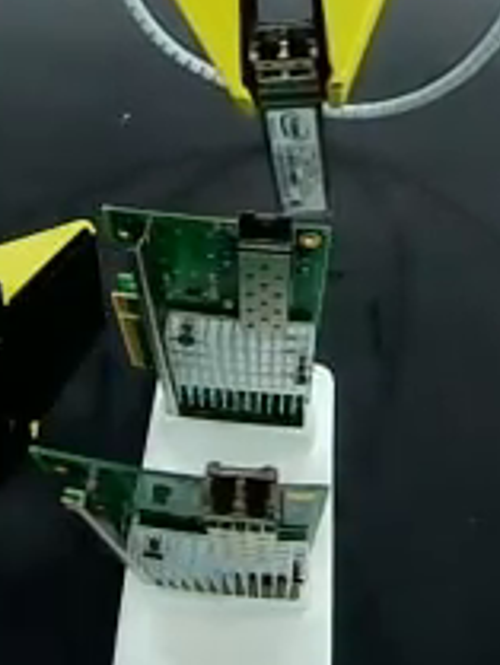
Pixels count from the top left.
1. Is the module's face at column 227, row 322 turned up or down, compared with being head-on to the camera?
Down.
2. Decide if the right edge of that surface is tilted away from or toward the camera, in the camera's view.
Toward.
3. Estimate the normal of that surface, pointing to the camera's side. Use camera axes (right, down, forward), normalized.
x=-0.12, y=0.81, z=-0.57
